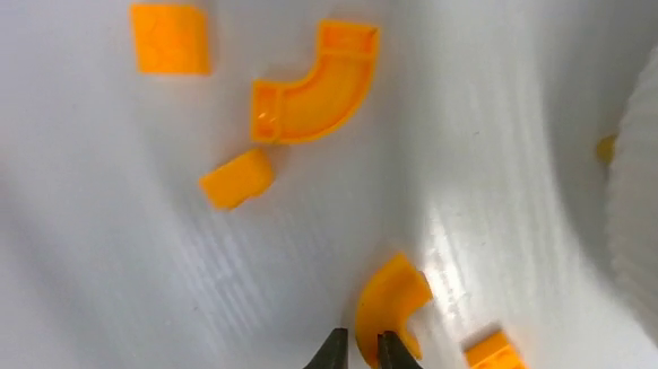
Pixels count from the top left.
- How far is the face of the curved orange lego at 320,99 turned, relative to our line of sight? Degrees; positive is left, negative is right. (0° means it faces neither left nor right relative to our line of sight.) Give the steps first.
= Normal (right, down, forward): [0.00, 0.23, -0.97]
Result: 1
